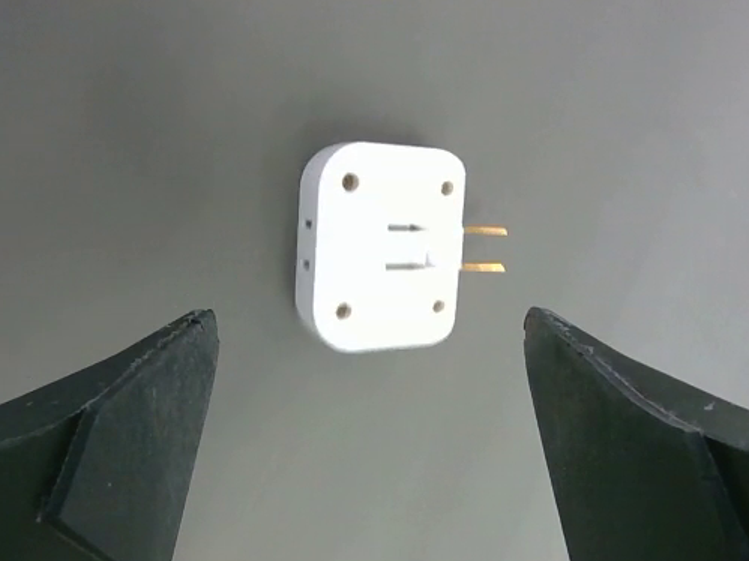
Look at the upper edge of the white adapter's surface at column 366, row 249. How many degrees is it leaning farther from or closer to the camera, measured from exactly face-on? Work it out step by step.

Normal (right, down, forward): (0.50, 0.16, -0.85)
Result: closer by 8 degrees

